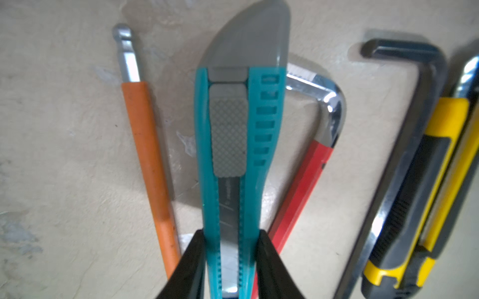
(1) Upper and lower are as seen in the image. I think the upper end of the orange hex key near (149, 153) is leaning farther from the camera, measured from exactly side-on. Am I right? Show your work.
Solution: Ends: upper (119, 23); lower (176, 274)
Axis, lower to upper (right, down, forward): (-0.04, -0.93, -0.36)
Result: Nope.
